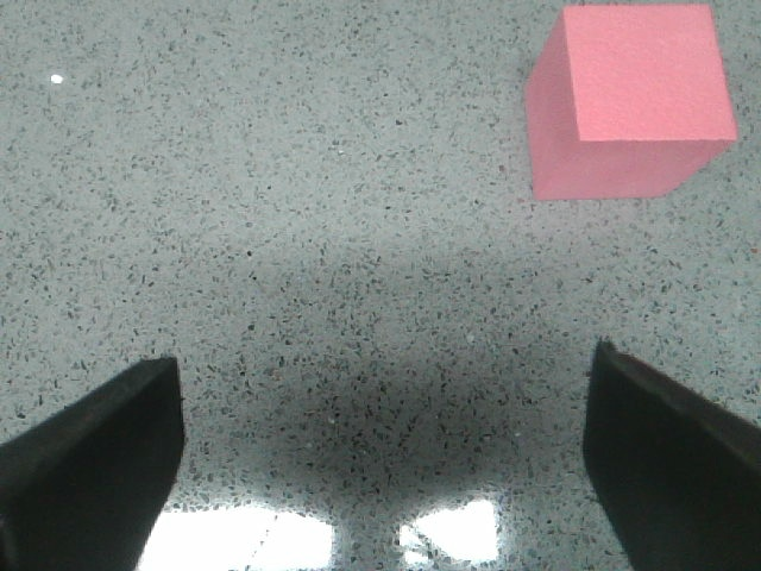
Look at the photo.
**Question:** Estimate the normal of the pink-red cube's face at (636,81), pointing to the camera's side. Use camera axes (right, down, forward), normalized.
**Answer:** x=0.02, y=-0.22, z=-0.97

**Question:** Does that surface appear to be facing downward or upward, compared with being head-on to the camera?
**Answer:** upward

